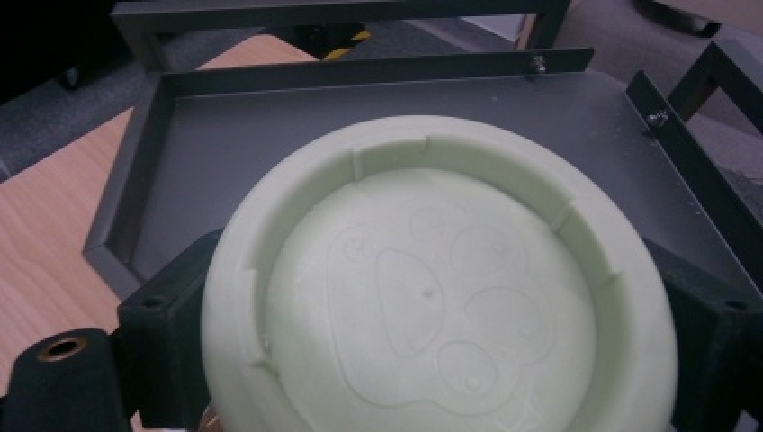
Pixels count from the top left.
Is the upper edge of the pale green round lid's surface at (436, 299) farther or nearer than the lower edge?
Farther
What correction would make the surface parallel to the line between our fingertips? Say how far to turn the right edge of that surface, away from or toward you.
Turn it toward me by 1 degree
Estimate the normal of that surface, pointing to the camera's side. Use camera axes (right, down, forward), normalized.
x=0.03, y=-0.51, z=-0.86
